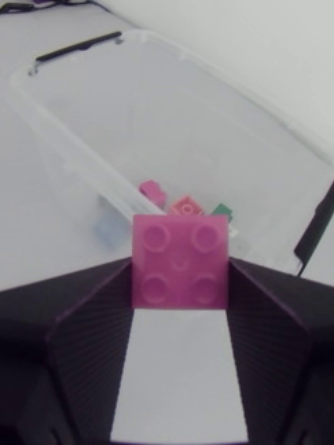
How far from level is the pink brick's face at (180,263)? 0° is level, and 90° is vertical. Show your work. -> Normal (right, down, forward): x=-0.04, y=-0.01, z=-1.00
Up: x=0.16, y=-0.52, z=-0.84
Result: 34°
